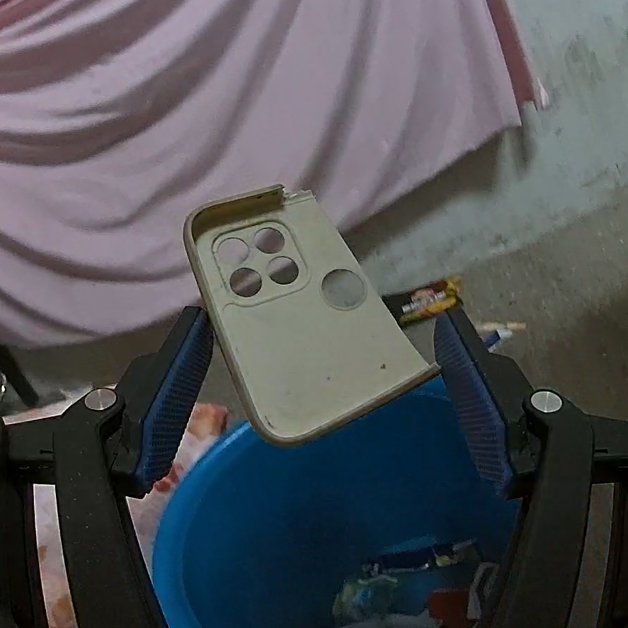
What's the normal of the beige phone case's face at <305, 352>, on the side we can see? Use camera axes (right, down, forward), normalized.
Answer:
[0.18, -0.56, -0.81]
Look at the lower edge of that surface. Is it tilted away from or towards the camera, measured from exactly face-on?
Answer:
towards the camera
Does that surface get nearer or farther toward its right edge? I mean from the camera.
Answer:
farther
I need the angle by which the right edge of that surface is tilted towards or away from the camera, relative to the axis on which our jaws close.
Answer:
10° away from the camera
